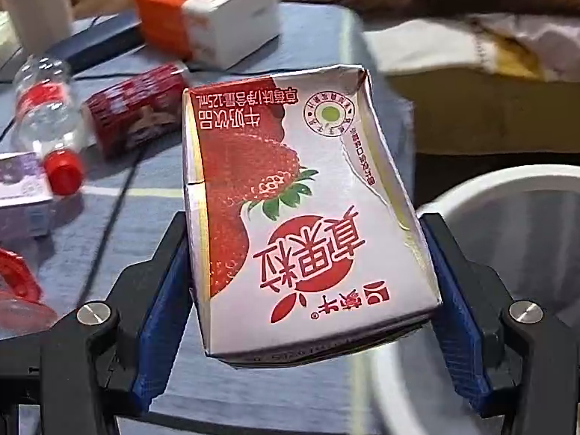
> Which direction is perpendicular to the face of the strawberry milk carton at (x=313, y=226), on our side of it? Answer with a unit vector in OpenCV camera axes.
x=-0.07, y=-0.41, z=-0.91
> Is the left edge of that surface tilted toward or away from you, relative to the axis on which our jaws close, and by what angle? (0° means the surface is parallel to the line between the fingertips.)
3° away.
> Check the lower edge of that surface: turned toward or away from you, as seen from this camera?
Toward.
